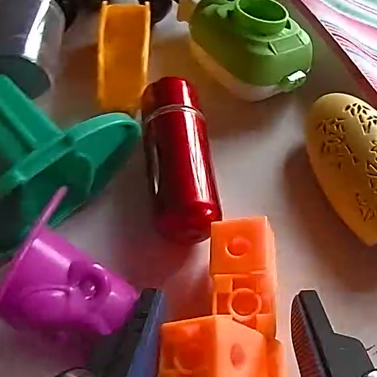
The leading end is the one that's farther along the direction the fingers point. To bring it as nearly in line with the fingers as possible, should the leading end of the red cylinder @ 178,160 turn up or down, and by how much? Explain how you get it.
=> Ends: upper 167,76; lower 190,244
Axis, lower to upper (right, down, forward): (-0.13, -0.87, 0.48)
Fingers: (0.08, -0.26, 0.96)
Result: Turn it 47 deg down.
